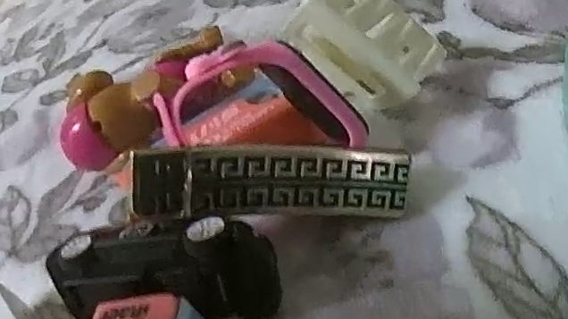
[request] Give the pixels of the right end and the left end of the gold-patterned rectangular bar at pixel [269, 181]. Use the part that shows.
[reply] [408, 188] and [130, 187]
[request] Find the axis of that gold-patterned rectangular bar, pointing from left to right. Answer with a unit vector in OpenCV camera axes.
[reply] (0.97, 0.05, 0.23)
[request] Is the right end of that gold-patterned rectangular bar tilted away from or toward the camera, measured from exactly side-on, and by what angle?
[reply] Away by 13 deg.
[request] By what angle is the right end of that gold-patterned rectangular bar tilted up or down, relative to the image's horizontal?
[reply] 0 deg.
